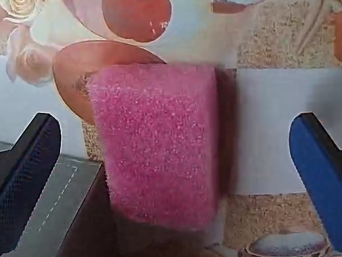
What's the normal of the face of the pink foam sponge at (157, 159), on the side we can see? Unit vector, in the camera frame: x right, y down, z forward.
x=-0.18, y=0.54, z=-0.82
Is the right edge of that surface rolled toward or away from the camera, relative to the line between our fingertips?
Toward the camera.
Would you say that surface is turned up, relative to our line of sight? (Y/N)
N
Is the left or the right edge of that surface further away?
The left edge.
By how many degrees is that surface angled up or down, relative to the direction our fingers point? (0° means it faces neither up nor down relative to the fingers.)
Down by 1 deg.
